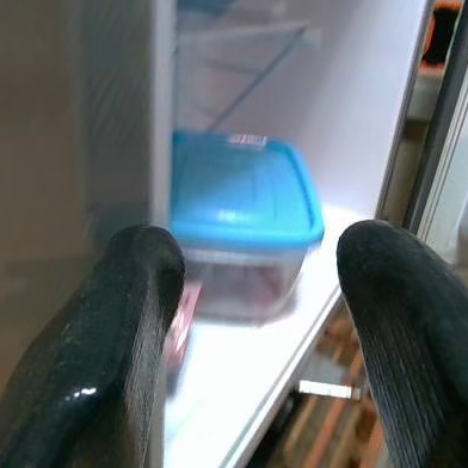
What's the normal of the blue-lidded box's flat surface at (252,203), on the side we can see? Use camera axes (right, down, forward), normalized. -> (0.09, -0.84, -0.54)
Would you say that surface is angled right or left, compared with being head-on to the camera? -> right
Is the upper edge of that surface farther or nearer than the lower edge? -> farther
